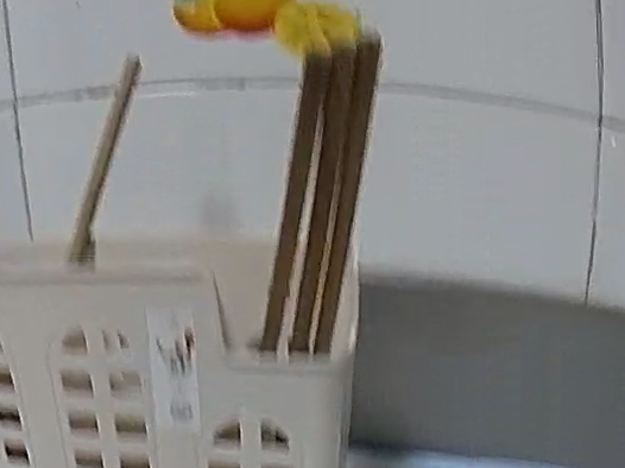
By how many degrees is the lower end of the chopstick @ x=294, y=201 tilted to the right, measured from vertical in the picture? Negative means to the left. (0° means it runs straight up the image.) -10
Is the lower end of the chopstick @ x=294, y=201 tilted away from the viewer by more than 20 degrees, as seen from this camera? yep
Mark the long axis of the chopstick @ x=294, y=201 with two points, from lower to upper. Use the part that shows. x=267, y=352 and x=318, y=52
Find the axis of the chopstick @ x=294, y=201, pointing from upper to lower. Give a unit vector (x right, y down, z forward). (-0.17, 0.75, 0.64)
